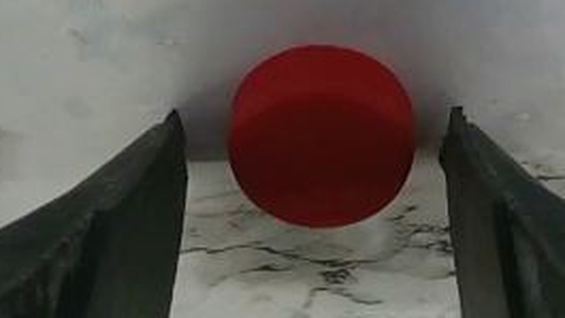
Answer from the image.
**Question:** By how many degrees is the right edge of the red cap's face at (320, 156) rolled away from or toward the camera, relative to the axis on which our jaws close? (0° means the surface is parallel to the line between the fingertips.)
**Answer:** 0°

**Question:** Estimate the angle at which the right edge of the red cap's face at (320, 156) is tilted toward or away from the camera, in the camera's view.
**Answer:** 1° toward the camera

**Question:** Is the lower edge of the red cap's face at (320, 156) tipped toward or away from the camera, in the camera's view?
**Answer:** Away from the camera

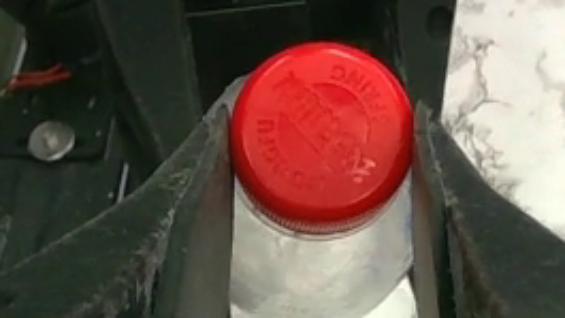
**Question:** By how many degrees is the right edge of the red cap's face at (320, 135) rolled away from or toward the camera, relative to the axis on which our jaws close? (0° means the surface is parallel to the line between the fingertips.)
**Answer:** 4° away from the camera

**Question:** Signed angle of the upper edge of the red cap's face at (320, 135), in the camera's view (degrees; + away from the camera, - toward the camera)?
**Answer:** 16

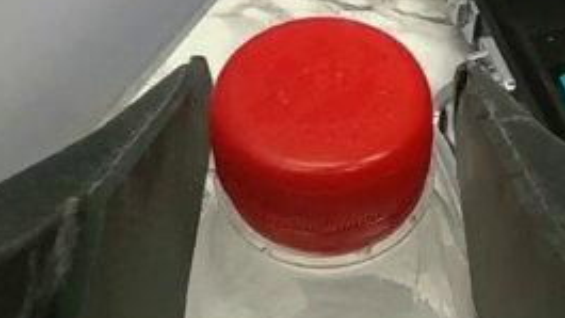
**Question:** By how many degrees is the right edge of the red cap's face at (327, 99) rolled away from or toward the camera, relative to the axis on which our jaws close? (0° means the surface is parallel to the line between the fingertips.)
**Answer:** 0°

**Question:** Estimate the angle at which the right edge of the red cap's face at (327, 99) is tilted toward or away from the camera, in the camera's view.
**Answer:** 3° toward the camera

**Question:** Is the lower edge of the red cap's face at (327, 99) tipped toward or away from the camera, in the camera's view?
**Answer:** Toward the camera

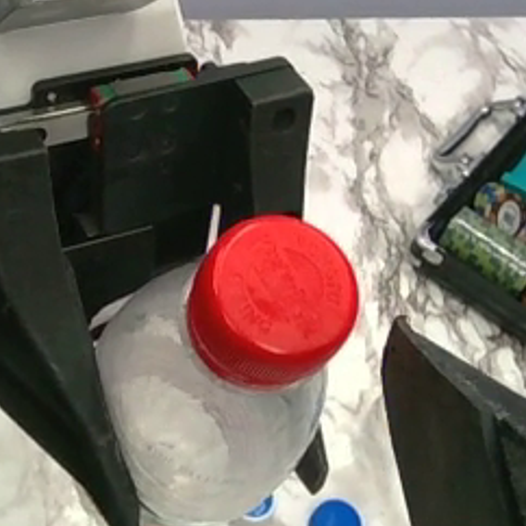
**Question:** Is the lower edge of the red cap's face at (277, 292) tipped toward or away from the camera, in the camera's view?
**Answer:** Toward the camera

